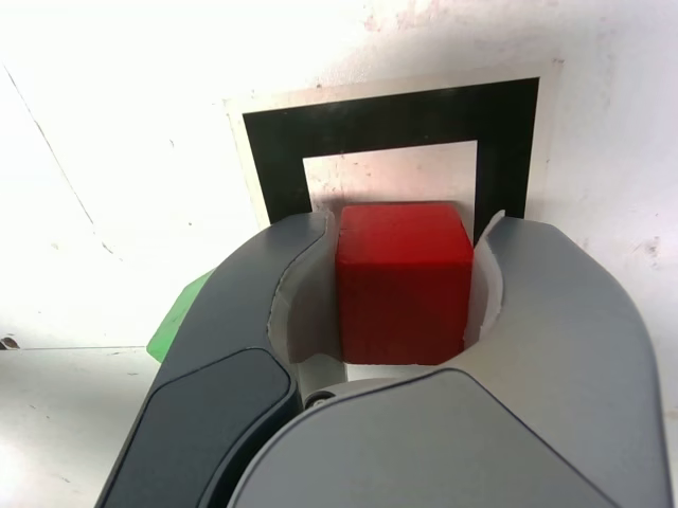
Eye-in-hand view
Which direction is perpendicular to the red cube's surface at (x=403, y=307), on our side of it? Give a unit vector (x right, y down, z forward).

x=-0.10, y=0.40, z=-0.91

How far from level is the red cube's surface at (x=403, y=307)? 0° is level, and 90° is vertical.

9°

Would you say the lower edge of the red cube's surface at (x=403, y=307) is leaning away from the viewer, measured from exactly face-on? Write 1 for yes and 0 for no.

1

